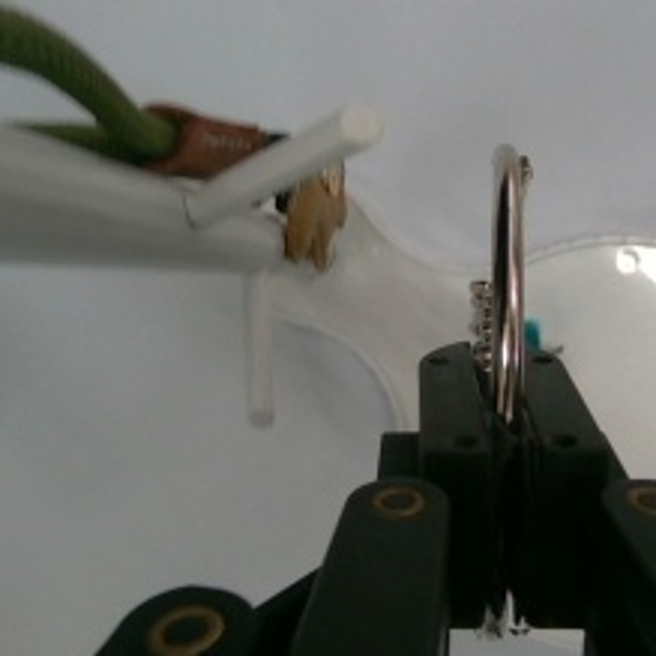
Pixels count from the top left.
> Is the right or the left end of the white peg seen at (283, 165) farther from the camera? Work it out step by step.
Ends: right (378, 117); left (185, 214)
Axis, left to right (right, down, forward): (0.65, -0.15, -0.75)
Result: left
